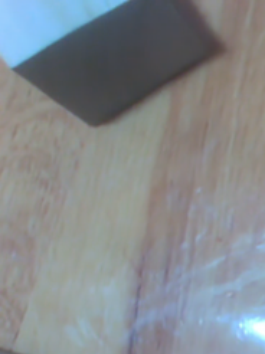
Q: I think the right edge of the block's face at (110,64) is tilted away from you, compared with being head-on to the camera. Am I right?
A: Yes
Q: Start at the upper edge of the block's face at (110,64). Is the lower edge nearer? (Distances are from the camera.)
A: No
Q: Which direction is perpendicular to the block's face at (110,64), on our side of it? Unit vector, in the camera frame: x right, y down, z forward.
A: (0.46, 0.76, -0.46)
